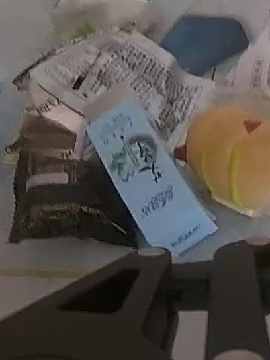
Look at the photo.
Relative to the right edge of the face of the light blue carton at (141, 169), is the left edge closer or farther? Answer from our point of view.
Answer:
farther
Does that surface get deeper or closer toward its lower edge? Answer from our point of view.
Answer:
closer
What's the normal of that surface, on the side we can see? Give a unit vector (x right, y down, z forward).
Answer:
x=-0.31, y=-0.29, z=-0.91
